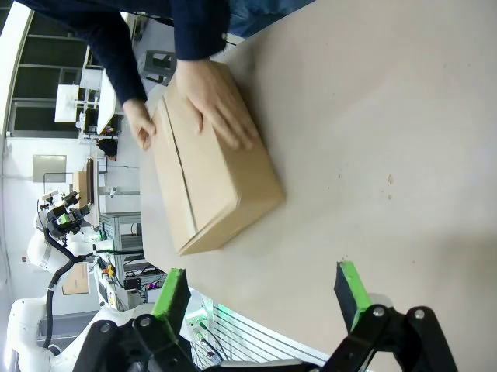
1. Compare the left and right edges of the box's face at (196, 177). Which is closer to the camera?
The right edge.
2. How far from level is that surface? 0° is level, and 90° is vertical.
1°.
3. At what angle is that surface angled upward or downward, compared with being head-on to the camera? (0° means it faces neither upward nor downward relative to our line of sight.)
3° upward.
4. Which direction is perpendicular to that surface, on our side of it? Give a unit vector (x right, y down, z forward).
(-0.76, -0.01, -0.64)
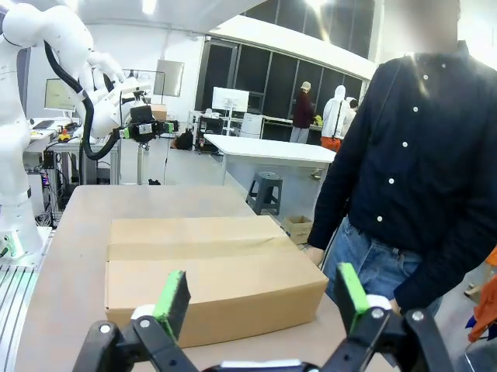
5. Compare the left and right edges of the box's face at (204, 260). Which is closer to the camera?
The left edge.
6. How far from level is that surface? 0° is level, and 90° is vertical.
2°.
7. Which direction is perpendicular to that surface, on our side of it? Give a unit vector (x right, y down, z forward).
(0.18, -0.93, -0.31)
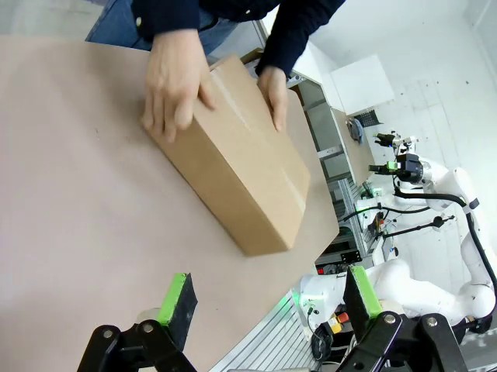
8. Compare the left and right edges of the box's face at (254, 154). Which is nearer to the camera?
The left edge.
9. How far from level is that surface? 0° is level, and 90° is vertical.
2°.
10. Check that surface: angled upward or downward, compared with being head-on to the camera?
Upward.
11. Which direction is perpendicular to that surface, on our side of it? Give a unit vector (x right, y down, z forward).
(0.78, -0.29, -0.55)
